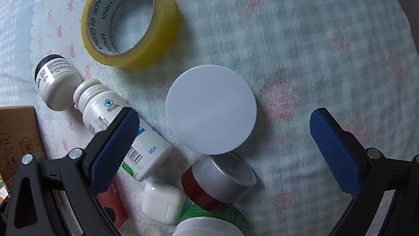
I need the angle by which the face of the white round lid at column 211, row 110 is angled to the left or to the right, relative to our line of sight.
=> 5 deg to the left.
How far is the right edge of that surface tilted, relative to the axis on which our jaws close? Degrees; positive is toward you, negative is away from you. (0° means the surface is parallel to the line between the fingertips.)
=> 2
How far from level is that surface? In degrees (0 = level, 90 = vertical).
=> 3 deg.
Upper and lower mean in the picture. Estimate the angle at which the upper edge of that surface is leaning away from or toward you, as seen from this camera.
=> 6 deg toward me.
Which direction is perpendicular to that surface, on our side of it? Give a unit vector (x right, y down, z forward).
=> x=-0.11, y=0.15, z=-0.98
